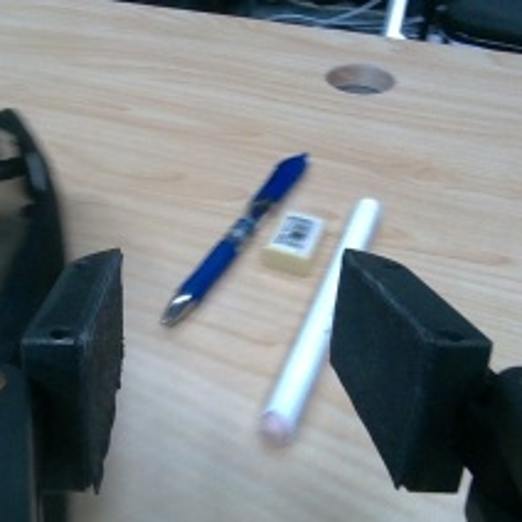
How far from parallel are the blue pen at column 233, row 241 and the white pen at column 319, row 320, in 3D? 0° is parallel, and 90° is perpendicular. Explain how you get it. Ends: lower column 166, row 325; upper column 303, row 153
Axis, upper to lower (right, down, forward): x=-0.43, y=0.61, z=-0.66
Other ends: upper column 366, row 197; lower column 271, row 442
Other axis, lower to upper: x=0.33, y=-0.62, z=0.71
Result: 6°
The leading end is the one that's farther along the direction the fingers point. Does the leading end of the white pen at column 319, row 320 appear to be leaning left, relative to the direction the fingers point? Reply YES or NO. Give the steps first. Ends: upper column 366, row 197; lower column 271, row 442
Axis, lower to upper (right, down, forward): x=0.33, y=-0.62, z=0.71
Fingers: x=-0.15, y=-0.29, z=0.94
Result: NO
